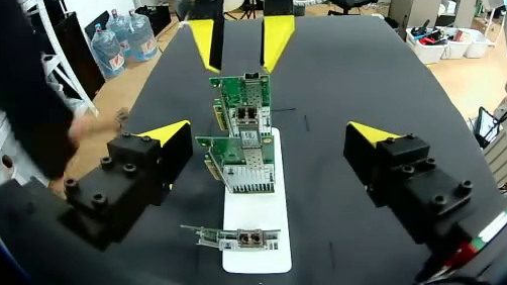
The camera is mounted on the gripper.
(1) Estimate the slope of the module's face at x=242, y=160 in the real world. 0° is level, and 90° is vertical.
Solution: 85°.
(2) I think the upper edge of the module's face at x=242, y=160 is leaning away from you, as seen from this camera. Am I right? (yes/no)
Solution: No.
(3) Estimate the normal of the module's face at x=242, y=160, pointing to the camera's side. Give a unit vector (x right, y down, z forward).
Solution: (0.02, 0.80, -0.61)
